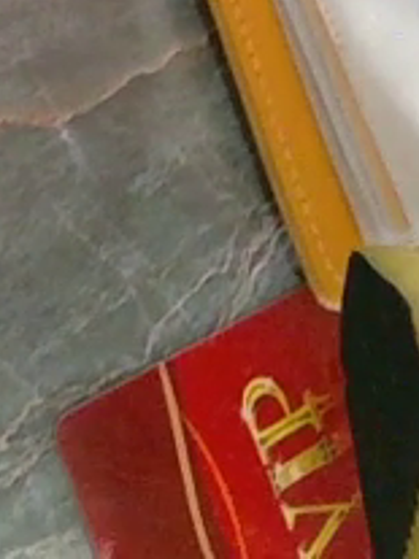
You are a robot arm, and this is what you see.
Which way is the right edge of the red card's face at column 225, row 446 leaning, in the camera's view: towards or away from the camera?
away from the camera
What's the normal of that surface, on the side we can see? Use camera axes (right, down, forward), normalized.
x=0.48, y=0.07, z=-0.88
